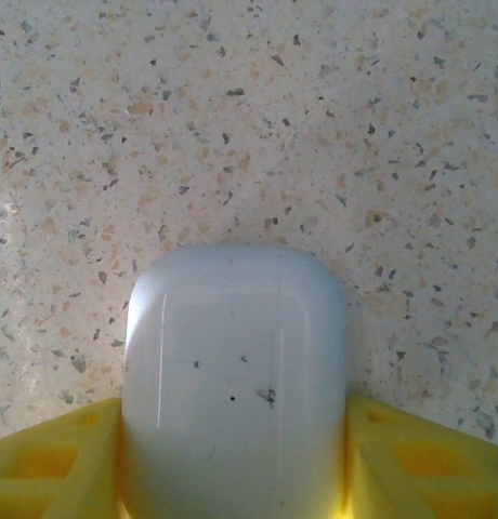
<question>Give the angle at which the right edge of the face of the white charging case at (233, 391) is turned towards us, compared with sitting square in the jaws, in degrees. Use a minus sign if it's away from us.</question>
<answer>2</answer>
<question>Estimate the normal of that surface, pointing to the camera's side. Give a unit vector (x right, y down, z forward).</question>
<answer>[0.01, -0.18, -0.98]</answer>
